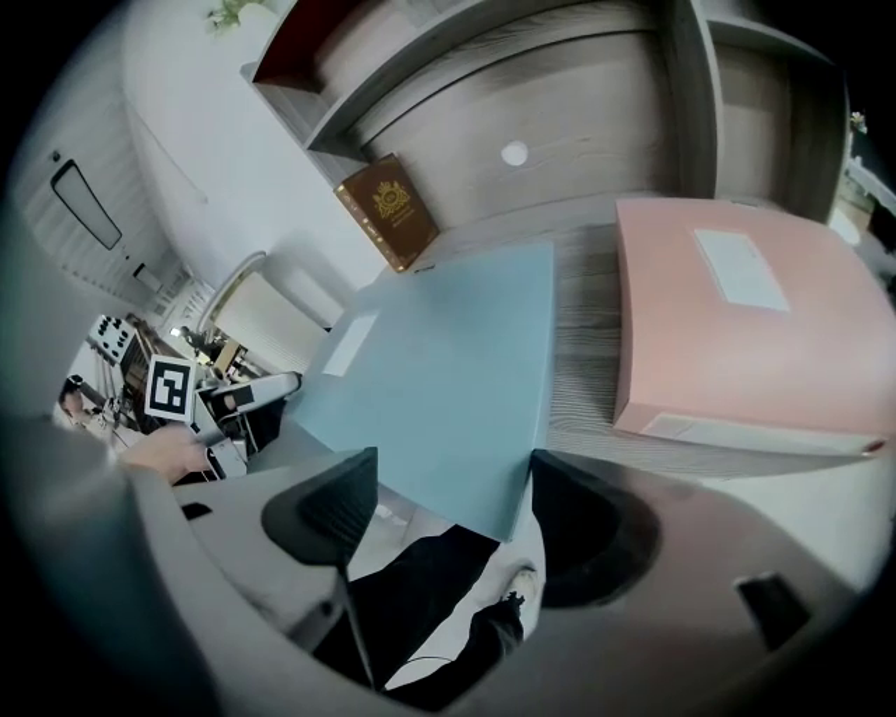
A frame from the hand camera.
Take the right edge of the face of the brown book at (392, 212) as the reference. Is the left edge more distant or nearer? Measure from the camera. Nearer.
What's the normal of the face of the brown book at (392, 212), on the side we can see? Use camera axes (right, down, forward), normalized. x=0.74, y=0.21, z=-0.64
